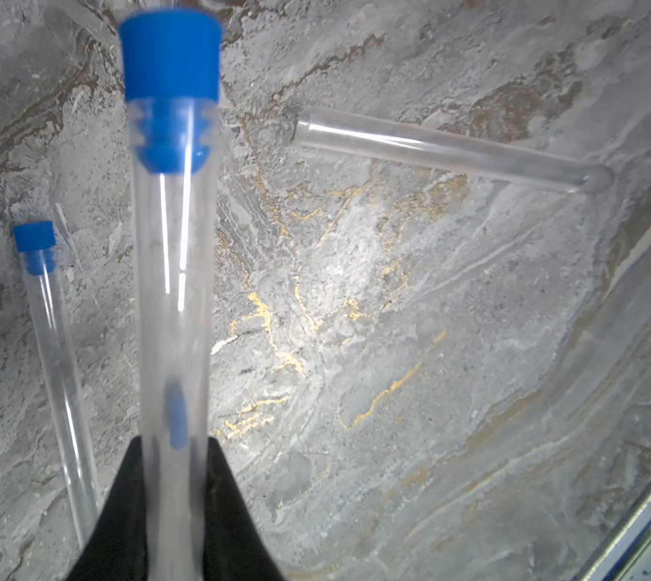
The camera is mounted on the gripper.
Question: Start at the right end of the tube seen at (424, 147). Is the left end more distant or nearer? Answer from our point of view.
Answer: nearer

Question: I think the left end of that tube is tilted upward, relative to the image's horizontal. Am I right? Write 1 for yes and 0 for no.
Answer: 1

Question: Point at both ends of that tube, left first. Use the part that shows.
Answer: (296, 123) and (613, 180)

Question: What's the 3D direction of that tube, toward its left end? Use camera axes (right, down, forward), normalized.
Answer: x=-0.87, y=-0.12, z=-0.47

